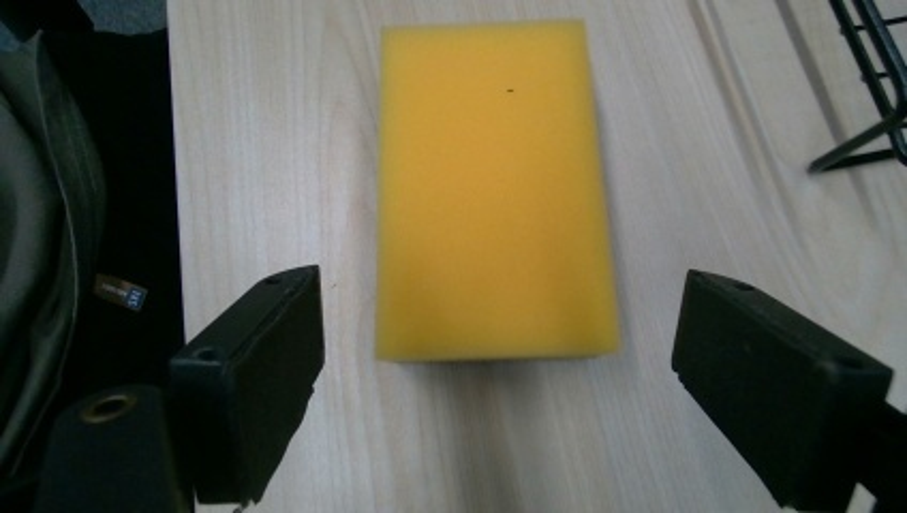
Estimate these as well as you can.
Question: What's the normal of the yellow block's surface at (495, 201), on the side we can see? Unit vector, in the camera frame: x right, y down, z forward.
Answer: x=-0.04, y=-0.23, z=-0.97

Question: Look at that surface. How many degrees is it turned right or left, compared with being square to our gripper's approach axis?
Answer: Left by 3 degrees.

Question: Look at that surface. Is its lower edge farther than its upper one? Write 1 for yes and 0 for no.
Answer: 0

